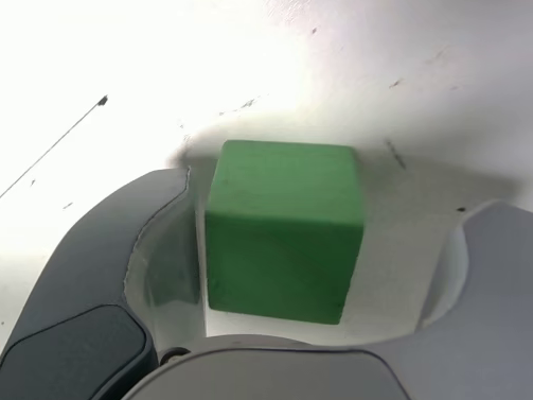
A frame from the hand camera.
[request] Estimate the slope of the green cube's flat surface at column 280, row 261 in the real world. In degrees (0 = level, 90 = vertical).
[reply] 9°
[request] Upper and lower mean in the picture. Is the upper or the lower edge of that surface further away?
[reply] lower
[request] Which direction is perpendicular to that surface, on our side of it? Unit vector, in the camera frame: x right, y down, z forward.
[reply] x=-0.07, y=0.46, z=-0.89
